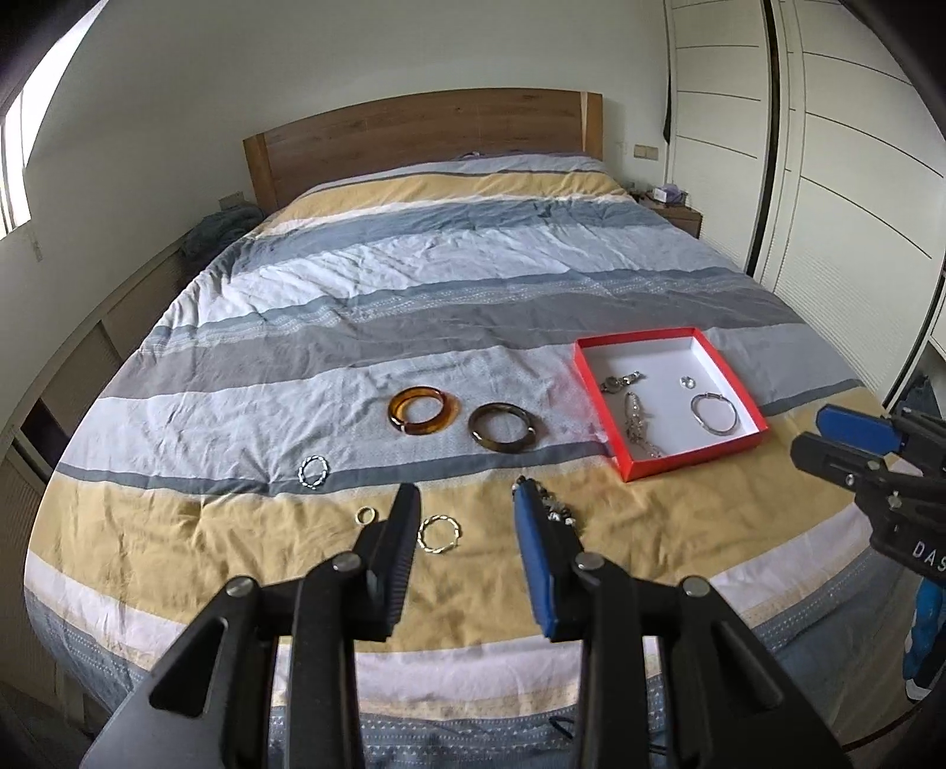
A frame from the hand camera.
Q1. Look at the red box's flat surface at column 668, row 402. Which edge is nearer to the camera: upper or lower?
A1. the lower edge

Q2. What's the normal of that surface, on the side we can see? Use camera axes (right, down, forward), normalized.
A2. x=-0.10, y=-0.71, z=-0.69

